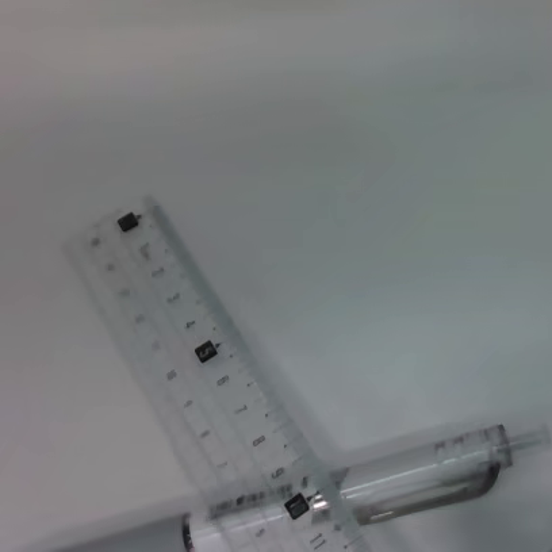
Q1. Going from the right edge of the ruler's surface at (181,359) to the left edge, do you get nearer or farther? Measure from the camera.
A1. farther

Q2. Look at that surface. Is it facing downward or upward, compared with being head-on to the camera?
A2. upward

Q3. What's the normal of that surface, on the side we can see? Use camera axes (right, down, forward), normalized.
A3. x=-0.17, y=-0.32, z=-0.93

